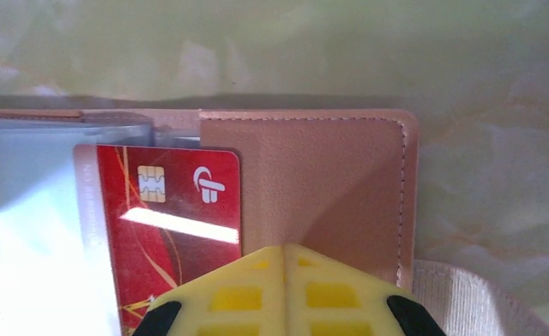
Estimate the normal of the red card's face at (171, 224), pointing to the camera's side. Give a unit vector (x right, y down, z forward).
(-0.23, 0.26, -0.94)

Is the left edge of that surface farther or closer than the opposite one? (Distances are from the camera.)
Farther.

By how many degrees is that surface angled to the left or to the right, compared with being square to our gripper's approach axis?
13 deg to the left.

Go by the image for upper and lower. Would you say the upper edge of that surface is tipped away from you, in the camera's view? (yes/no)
No.

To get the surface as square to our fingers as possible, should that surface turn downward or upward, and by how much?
Turn it 16 deg downward.

